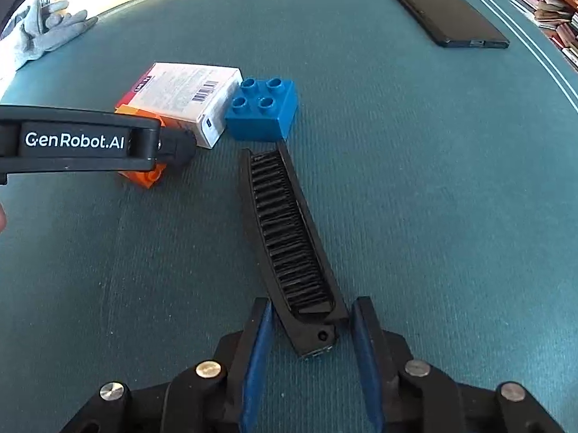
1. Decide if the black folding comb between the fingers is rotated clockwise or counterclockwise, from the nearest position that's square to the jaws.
counterclockwise
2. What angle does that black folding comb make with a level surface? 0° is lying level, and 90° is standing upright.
2°
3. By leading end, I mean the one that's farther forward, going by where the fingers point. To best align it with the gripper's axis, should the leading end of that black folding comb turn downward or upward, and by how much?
turn it downward by 49°
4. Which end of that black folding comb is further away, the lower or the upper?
the upper end
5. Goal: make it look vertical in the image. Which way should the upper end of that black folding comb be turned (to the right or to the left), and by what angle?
turn it to the right by 17°
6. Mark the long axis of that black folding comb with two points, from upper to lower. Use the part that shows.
(x=258, y=147) and (x=320, y=353)
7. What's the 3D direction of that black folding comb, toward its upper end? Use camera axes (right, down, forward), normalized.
(-0.26, -0.85, 0.46)
